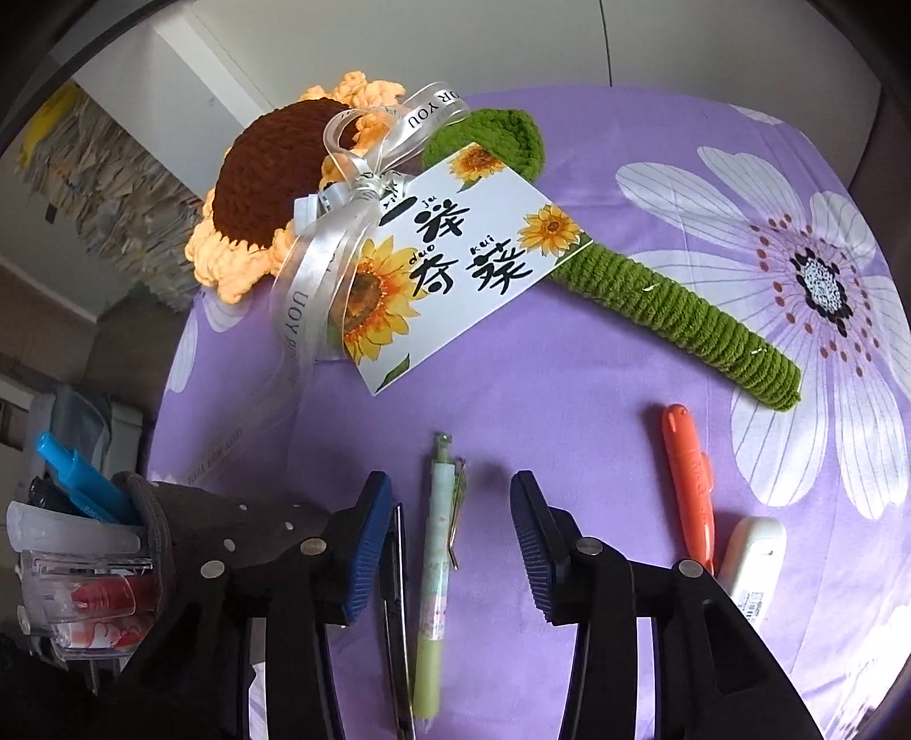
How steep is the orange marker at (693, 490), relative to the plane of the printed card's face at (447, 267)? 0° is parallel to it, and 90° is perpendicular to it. 5 deg
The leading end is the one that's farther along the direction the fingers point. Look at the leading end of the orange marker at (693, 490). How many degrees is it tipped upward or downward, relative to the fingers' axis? 56 deg up
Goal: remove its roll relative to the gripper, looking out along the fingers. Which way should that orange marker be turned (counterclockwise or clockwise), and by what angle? turn it 10 deg CW
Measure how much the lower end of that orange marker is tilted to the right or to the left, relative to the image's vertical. 10 deg right
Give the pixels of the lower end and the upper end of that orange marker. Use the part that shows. (703, 577) and (674, 404)
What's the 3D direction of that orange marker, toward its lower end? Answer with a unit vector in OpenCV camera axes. (0.15, 0.92, -0.37)
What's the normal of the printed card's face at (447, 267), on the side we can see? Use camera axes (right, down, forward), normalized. (-0.29, -0.23, -0.93)
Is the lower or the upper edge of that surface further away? upper
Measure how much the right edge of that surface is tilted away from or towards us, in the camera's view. 21 deg towards
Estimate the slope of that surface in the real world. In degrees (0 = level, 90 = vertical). 8 deg
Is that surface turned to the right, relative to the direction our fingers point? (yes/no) no
